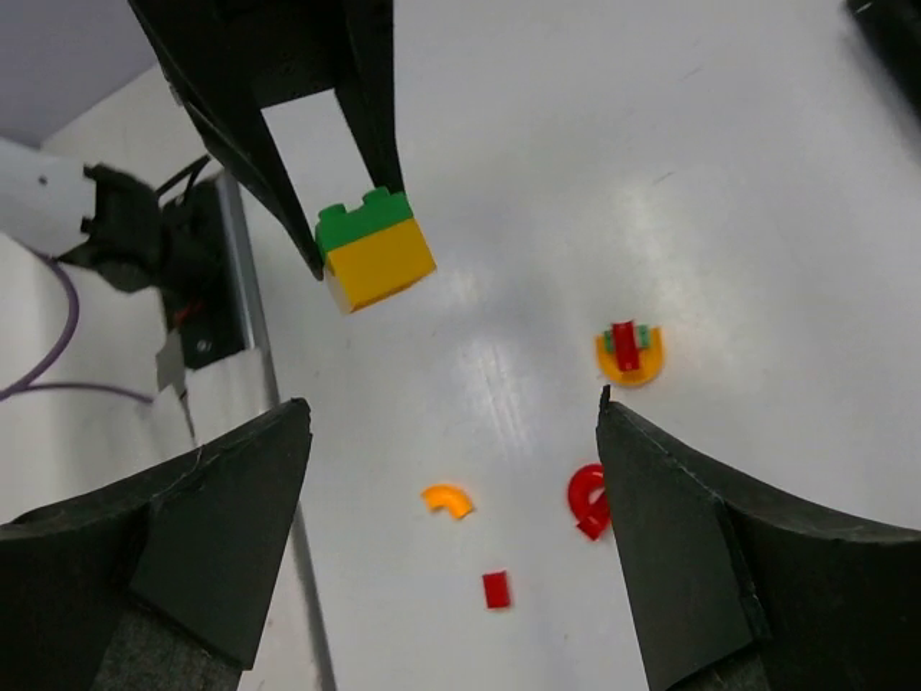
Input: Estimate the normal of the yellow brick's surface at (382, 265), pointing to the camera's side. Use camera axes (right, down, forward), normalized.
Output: x=0.24, y=-0.01, z=-0.97
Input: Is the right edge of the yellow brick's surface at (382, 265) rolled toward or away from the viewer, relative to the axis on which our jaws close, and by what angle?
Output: away from the viewer by 16 degrees
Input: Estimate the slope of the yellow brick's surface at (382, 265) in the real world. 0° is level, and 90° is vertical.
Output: 38 degrees
